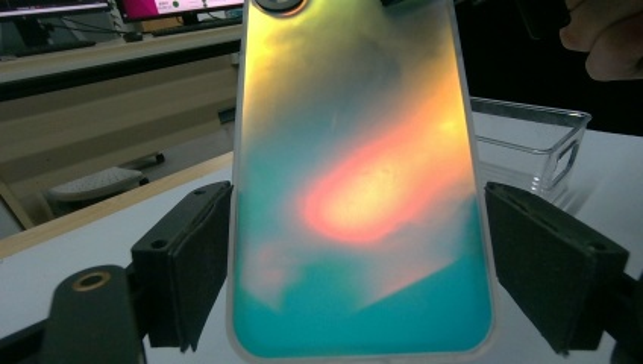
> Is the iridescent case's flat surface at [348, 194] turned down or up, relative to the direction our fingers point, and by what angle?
Up by 29°.
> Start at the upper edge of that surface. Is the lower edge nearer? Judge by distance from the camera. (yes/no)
Yes.
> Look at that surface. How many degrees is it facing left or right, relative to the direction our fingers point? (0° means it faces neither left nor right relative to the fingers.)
Left by 3°.
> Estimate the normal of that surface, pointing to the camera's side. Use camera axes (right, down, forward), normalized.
[-0.04, -0.21, -0.98]
